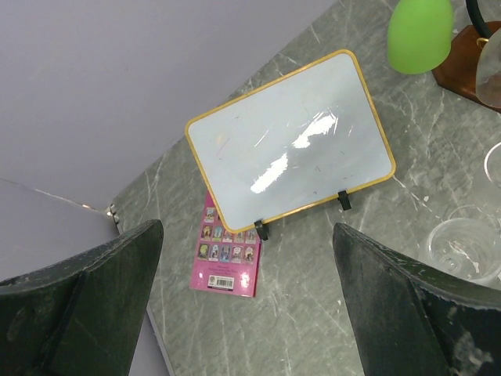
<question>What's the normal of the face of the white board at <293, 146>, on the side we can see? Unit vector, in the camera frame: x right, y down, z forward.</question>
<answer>[-0.20, 0.15, -0.97]</answer>
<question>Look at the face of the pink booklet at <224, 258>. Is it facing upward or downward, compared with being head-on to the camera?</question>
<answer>up</answer>
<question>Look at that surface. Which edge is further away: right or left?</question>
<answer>the left edge</answer>
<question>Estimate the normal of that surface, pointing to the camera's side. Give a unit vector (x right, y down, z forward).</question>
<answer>[-0.41, -0.33, -0.85]</answer>
